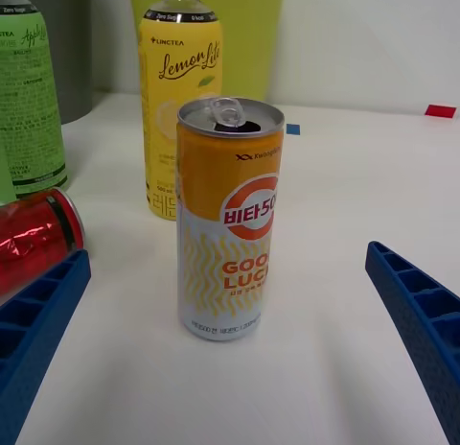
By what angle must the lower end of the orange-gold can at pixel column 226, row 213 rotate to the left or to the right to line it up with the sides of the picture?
Turn it 4 deg right

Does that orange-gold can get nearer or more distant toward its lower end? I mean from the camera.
More distant

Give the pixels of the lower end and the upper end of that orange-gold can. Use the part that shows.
column 216, row 340 and column 235, row 97

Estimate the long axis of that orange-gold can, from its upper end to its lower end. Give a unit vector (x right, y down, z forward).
[-0.07, 0.82, 0.57]

